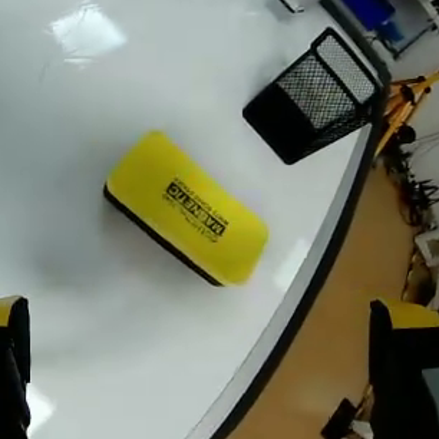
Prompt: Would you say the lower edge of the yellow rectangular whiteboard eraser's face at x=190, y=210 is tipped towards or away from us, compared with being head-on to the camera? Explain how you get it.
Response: Normal (right, down, forward): (0.49, -0.21, -0.85)
Result: towards

